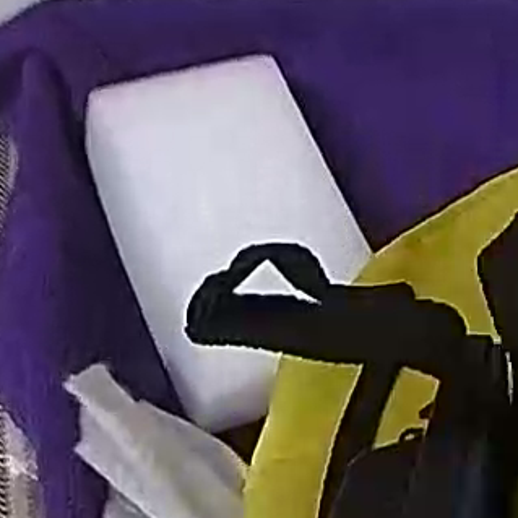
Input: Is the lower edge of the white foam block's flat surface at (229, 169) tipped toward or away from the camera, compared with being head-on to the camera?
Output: Toward.
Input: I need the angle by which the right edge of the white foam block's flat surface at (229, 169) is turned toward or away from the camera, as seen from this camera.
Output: Away by 9°.
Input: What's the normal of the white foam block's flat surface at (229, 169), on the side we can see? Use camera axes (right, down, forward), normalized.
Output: (0.15, -0.44, -0.88)
